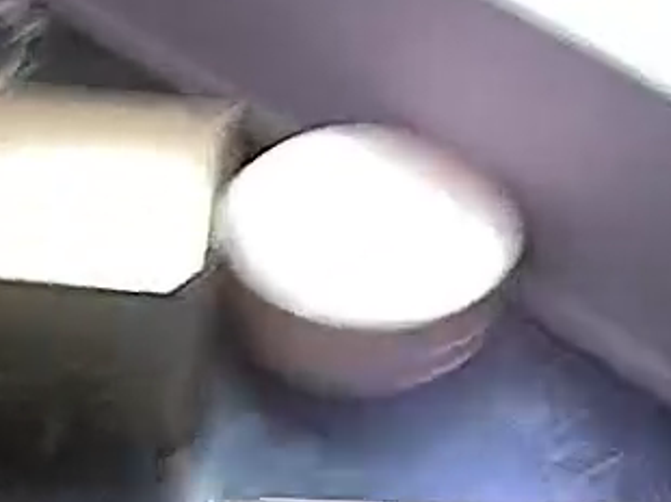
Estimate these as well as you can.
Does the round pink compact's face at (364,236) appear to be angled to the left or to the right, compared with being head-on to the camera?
To the right.

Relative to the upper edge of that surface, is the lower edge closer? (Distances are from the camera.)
Yep.

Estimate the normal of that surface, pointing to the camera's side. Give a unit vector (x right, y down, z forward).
(0.12, -0.71, -0.70)

